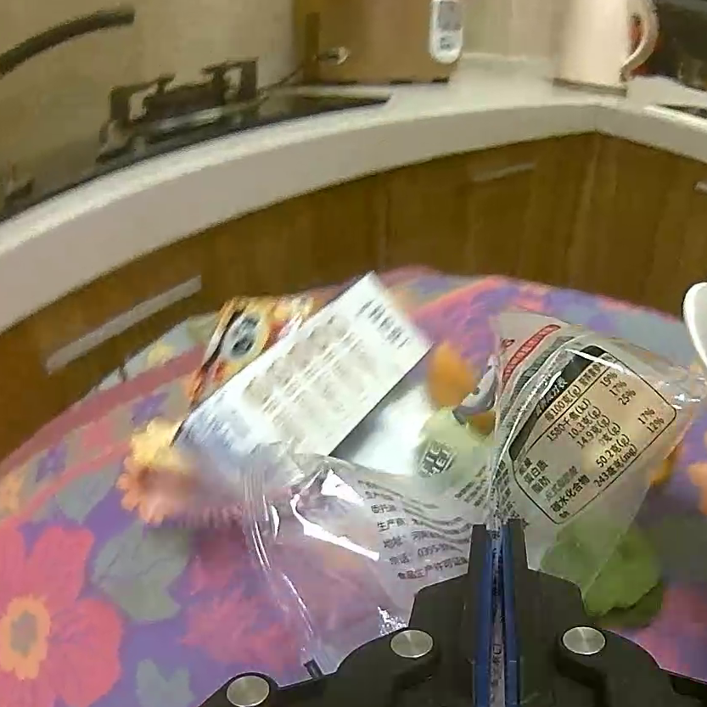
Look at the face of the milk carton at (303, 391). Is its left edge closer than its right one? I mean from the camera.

Yes.

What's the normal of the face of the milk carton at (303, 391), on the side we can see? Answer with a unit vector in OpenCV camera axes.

x=0.44, y=-0.45, z=-0.78

